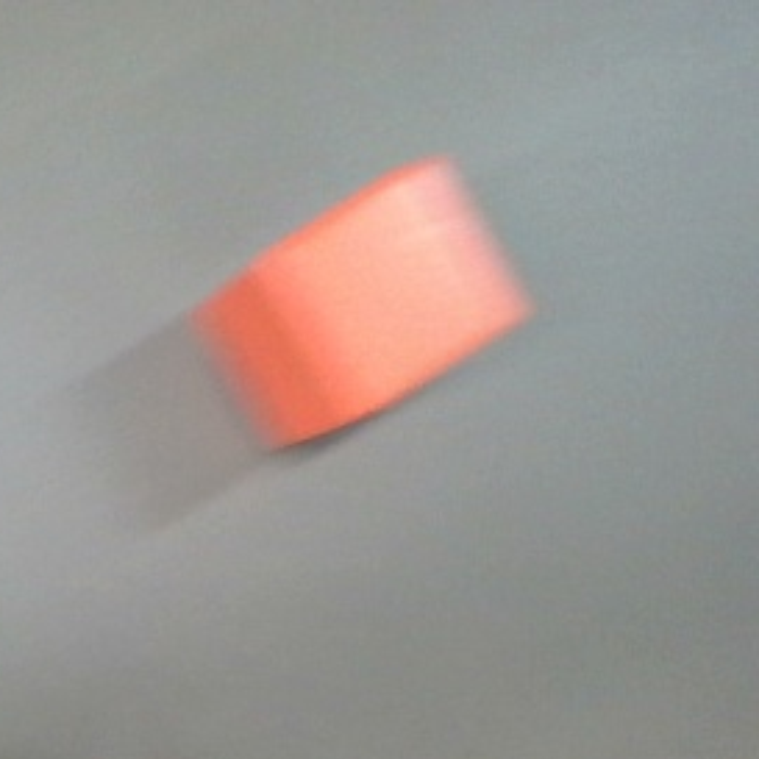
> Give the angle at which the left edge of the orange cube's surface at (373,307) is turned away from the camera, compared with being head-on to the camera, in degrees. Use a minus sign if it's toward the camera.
-28
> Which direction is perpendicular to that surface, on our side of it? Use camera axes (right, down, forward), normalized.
x=0.47, y=-0.18, z=-0.87
